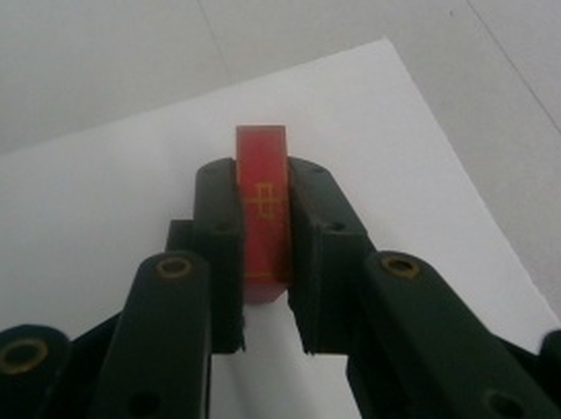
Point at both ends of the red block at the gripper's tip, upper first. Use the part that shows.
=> (258,125) and (271,302)
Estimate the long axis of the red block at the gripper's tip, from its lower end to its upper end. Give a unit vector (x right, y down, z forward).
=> [-0.08, -0.95, 0.30]
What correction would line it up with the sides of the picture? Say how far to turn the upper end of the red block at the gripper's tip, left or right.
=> turn it 4° right
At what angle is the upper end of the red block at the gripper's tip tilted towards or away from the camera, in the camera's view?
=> 18° away from the camera
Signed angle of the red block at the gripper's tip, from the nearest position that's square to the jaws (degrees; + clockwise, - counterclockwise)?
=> -3
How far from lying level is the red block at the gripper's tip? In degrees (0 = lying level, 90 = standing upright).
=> 1°
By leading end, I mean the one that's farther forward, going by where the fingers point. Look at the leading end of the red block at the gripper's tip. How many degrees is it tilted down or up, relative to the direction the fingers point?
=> 49° up
